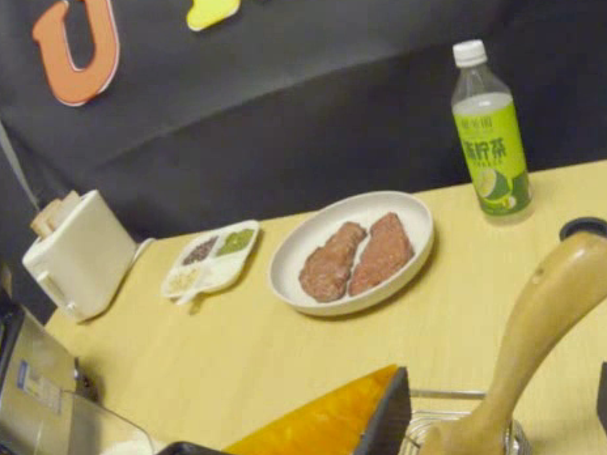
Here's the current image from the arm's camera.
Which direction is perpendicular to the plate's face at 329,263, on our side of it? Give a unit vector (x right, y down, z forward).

x=-0.49, y=-0.74, z=-0.46

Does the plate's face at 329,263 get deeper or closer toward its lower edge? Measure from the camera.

Closer.

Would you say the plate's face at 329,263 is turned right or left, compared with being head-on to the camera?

Left.

